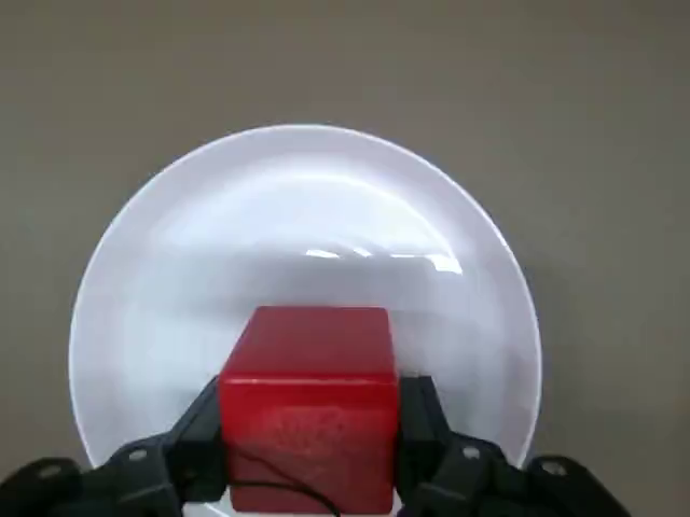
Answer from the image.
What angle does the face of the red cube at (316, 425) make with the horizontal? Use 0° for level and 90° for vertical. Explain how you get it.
Normal (right, down, forward): x=-0.02, y=0.22, z=-0.98
Up: x=-0.08, y=-0.02, z=-1.00
Result: 14°
